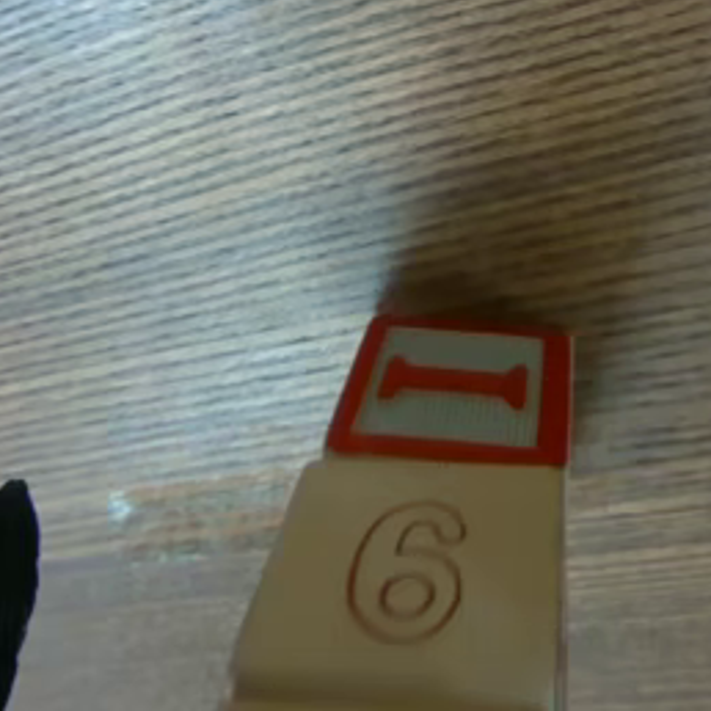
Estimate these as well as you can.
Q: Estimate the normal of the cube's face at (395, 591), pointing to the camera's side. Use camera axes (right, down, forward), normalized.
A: (-0.03, -0.78, -0.63)
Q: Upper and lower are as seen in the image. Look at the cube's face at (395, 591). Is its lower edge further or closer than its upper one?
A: closer
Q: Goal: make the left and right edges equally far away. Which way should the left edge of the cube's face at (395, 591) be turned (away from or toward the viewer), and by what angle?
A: turn it toward the viewer by 1°
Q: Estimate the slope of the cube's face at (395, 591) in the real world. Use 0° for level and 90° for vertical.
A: 88°
